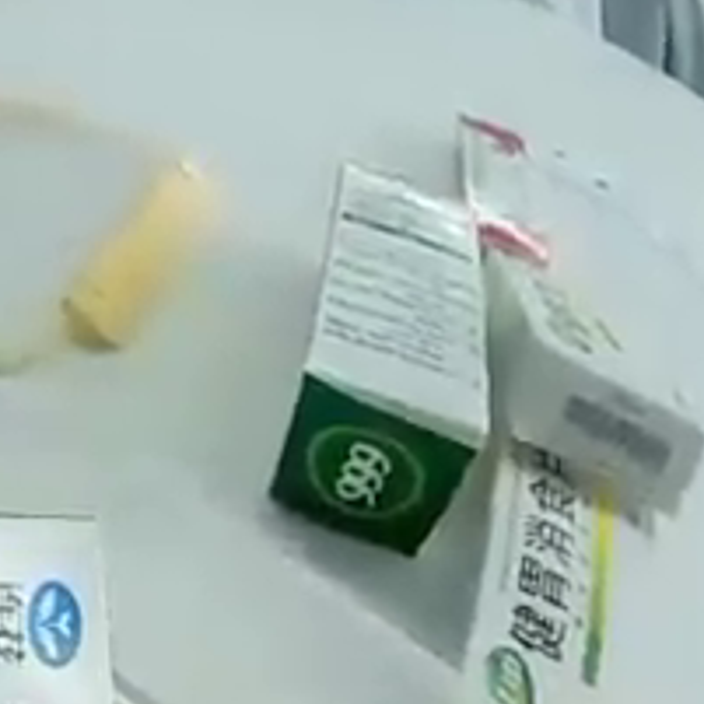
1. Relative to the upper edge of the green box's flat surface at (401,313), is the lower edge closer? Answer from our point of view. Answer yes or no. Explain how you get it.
Normal (right, down, forward): x=0.27, y=-0.73, z=-0.63
Result: Yes.
